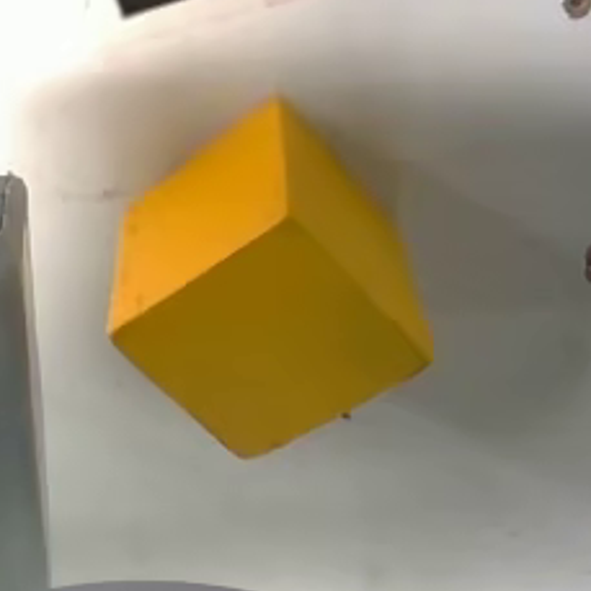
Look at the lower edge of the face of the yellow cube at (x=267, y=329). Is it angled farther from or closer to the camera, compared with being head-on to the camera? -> Farther
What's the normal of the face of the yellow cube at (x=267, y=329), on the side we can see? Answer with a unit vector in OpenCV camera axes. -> (0.07, 0.61, -0.79)
